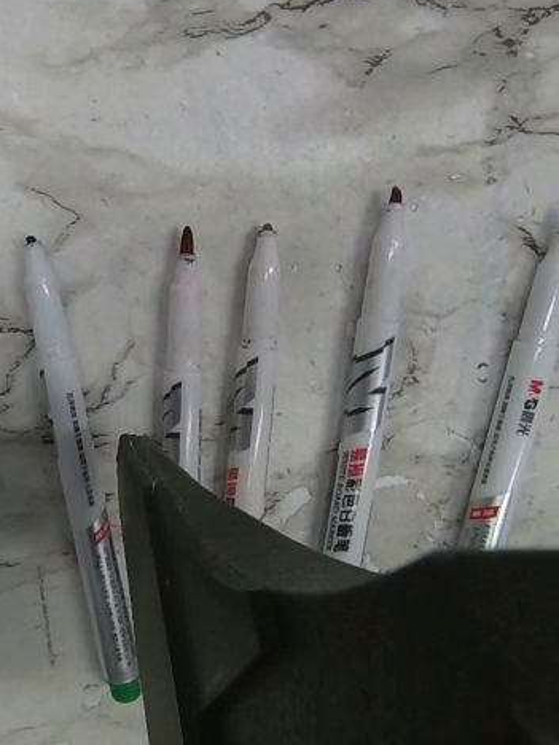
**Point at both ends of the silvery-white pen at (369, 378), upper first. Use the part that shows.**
(395, 188) and (343, 562)

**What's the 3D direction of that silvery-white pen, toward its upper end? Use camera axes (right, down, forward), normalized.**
x=0.11, y=-0.99, z=-0.12

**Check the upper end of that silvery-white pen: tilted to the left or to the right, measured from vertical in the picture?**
to the right

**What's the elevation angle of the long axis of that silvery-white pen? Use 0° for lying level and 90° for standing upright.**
2 deg

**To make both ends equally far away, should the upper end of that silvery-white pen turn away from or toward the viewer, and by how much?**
turn it away from the viewer by 7 deg

